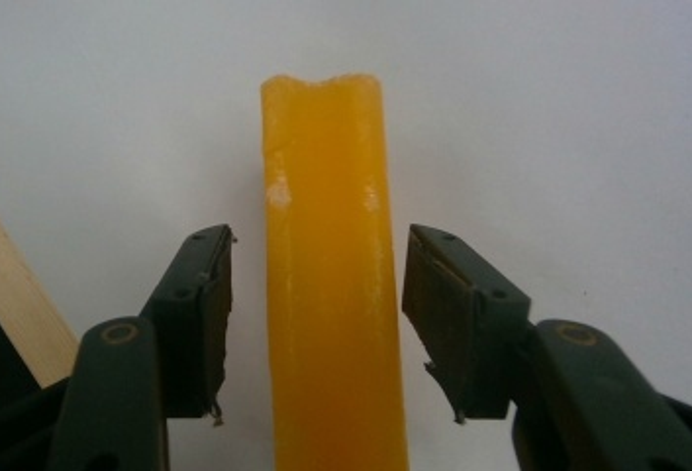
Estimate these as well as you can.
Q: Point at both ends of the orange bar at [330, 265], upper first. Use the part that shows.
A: [315, 73] and [345, 470]
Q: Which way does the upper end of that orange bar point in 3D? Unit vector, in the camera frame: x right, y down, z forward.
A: x=-0.08, y=-1.00, z=0.06
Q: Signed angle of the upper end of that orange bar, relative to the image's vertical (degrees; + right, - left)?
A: -4
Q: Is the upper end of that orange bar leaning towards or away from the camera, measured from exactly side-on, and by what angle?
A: 0 deg
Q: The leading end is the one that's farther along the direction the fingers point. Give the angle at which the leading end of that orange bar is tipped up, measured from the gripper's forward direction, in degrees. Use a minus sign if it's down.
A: 69
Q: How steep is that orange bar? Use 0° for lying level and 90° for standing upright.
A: 1 deg
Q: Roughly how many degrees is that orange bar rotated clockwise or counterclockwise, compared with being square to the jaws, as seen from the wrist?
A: 4 deg counterclockwise
